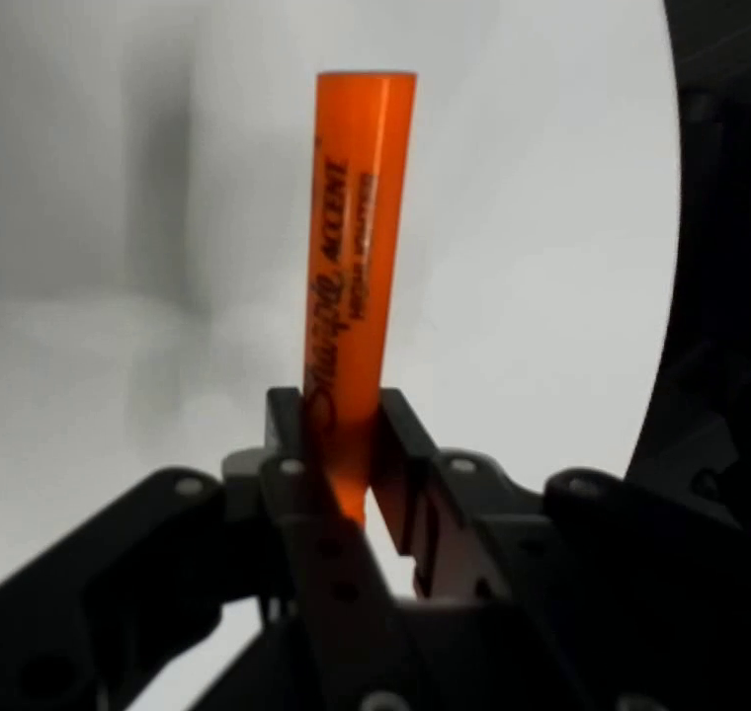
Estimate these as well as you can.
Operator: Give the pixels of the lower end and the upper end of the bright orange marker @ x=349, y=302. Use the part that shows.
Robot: x=329, y=520 and x=369, y=72
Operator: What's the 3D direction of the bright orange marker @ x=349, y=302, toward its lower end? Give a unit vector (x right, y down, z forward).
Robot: x=-0.10, y=0.92, z=0.39
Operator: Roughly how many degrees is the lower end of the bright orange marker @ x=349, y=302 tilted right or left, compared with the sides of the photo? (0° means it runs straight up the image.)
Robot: 5° left
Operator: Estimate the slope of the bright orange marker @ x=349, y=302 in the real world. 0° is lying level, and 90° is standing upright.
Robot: 3°
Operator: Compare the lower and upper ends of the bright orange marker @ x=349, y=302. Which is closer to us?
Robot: Upper
